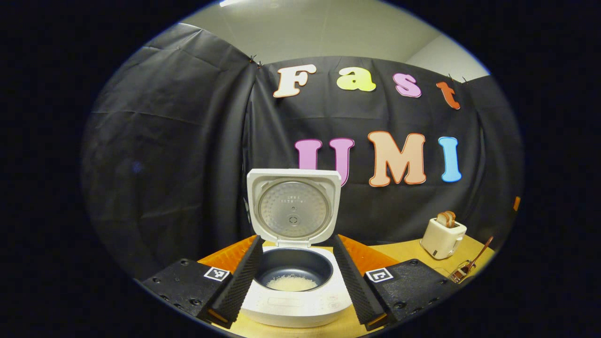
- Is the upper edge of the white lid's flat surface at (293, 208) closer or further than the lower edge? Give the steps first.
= Normal (right, down, forward): (-0.14, 0.24, -0.96)
Result: closer
